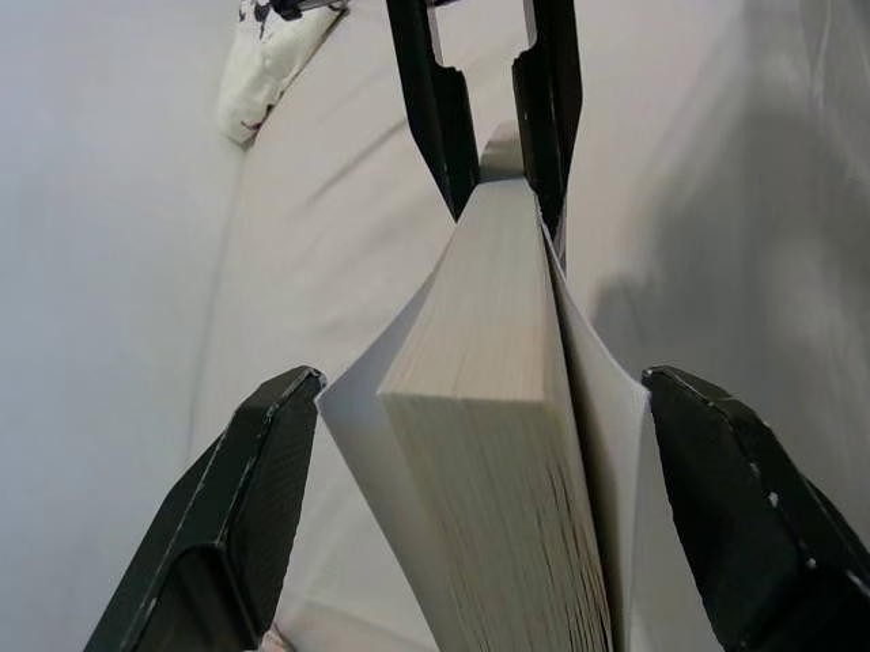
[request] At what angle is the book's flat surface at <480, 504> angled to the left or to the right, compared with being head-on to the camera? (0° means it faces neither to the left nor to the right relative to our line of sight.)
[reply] 12° left
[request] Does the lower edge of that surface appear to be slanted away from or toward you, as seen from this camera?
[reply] away
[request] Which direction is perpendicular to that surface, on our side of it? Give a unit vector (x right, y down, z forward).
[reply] x=-0.20, y=0.47, z=-0.86
